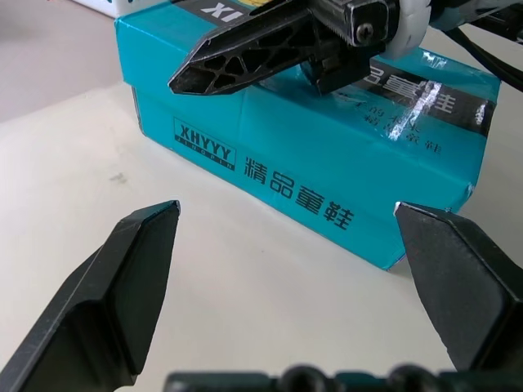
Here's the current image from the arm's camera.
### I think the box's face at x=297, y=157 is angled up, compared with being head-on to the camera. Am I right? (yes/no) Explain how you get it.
Normal (right, down, forward): x=-0.50, y=0.60, z=-0.62
Result: no

